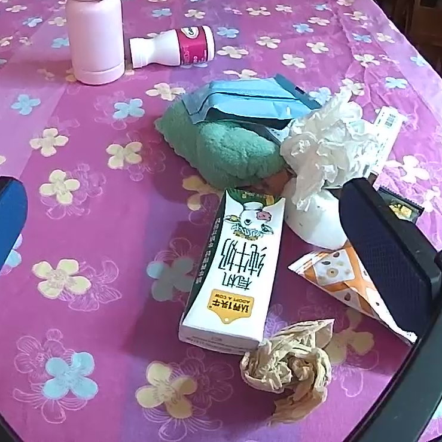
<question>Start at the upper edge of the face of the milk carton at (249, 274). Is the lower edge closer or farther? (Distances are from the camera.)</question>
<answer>closer</answer>
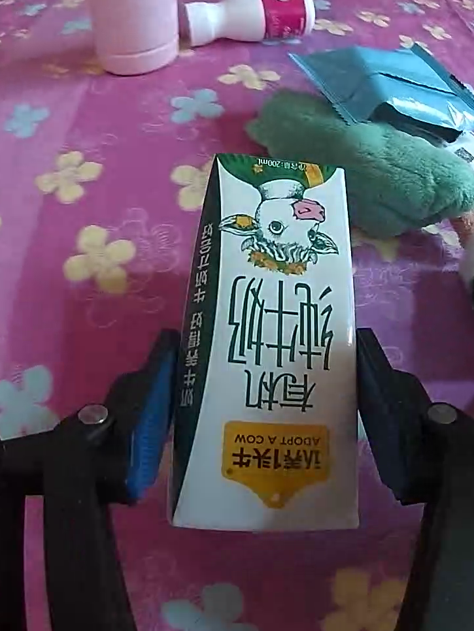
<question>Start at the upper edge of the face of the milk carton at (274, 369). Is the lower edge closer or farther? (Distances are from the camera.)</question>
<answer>closer</answer>
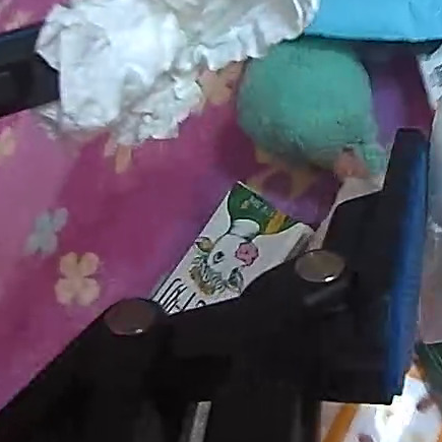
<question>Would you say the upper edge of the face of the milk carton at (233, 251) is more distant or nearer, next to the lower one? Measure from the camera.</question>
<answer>more distant</answer>
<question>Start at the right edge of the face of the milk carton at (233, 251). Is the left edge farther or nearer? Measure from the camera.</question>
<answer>farther</answer>
